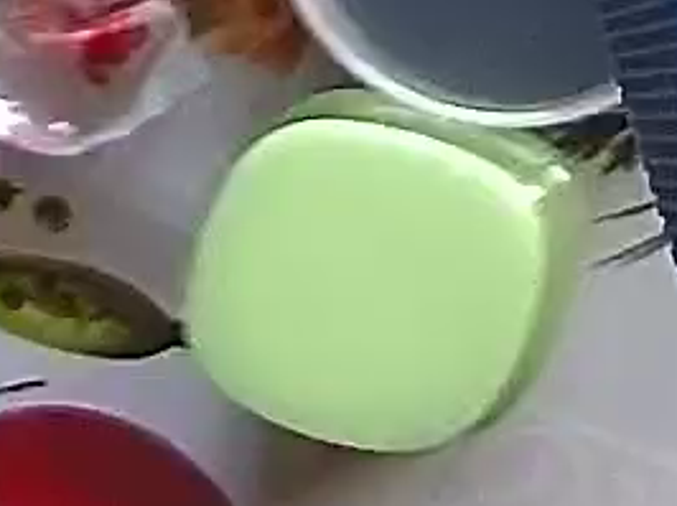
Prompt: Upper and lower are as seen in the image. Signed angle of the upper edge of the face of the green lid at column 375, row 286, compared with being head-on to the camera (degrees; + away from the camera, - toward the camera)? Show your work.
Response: Normal (right, down, forward): (-0.20, 0.10, -0.97)
Result: -7

